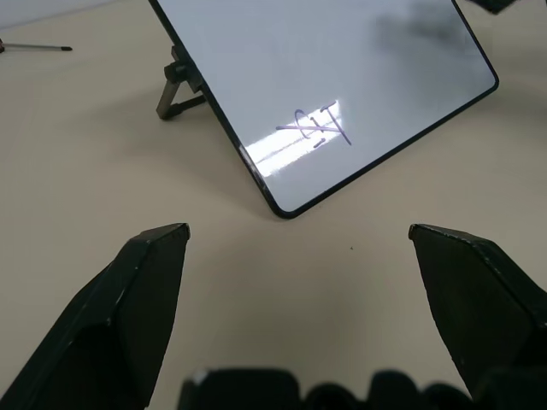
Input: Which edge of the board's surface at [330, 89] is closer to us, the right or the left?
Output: the left edge
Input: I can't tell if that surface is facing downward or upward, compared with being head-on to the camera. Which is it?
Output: upward
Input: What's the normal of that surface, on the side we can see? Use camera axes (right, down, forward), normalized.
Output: [0.36, -0.18, -0.92]
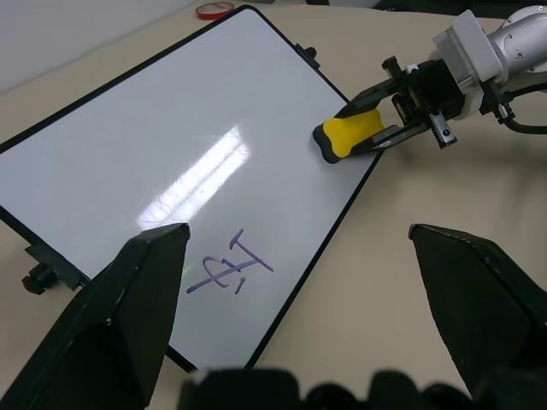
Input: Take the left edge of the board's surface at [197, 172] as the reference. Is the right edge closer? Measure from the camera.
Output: no
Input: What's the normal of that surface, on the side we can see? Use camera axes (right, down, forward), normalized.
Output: [0.46, -0.36, -0.81]
